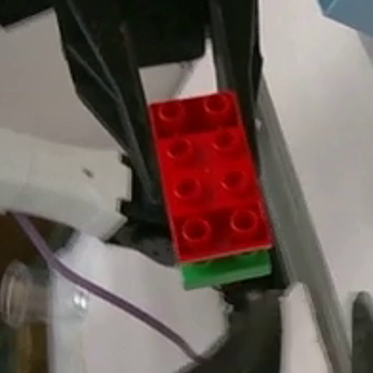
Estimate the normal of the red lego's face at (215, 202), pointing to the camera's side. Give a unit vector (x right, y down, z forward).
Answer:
(-0.05, -0.48, -0.88)
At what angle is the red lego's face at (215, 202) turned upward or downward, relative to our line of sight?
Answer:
27° upward.
